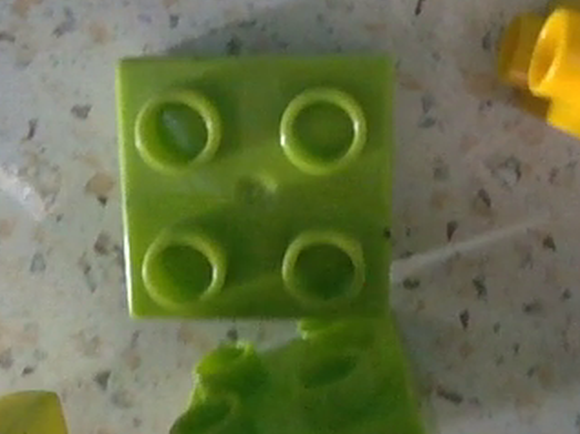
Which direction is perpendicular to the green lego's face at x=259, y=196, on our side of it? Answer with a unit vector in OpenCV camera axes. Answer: [-0.07, 0.17, -0.98]
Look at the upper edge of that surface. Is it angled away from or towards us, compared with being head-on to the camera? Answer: towards us
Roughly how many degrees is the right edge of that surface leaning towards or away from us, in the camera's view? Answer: 6 deg towards us
